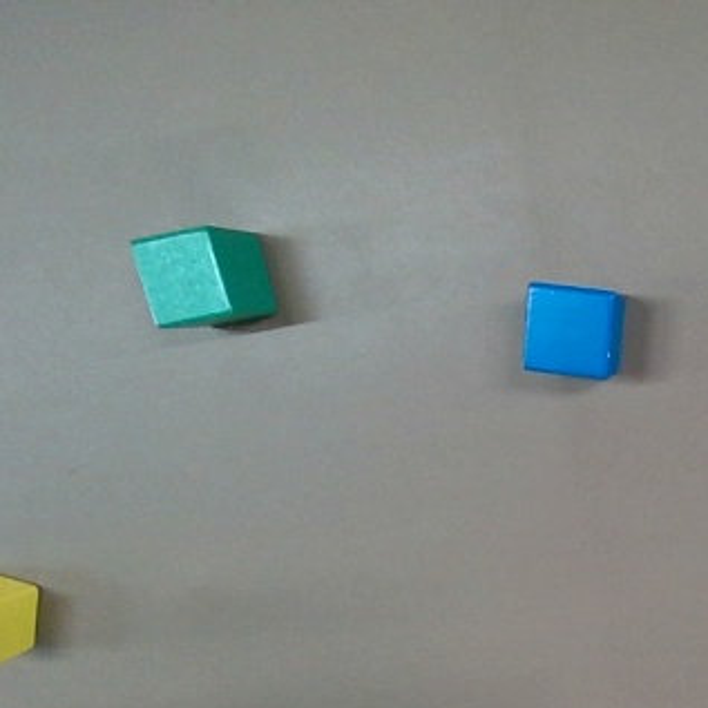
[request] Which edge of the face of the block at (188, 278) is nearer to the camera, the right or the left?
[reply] the right edge
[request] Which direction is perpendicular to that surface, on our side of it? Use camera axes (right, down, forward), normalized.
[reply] (-0.41, 0.07, -0.91)
